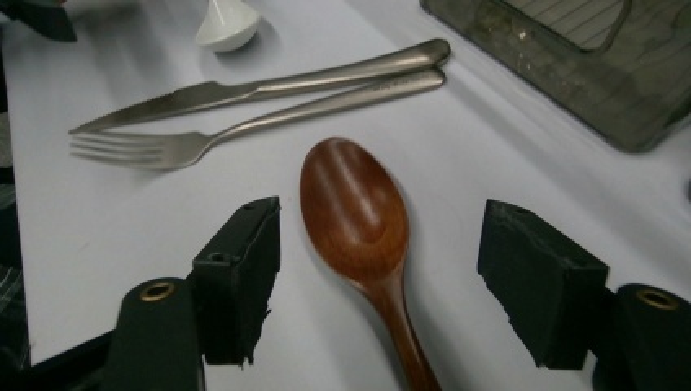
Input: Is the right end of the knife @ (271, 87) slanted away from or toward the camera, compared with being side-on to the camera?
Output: toward
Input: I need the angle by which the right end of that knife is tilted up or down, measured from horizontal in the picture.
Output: 10 degrees up
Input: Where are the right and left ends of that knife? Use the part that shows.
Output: (449, 56) and (67, 124)
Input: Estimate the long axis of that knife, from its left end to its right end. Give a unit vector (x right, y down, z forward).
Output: (0.98, -0.12, -0.15)
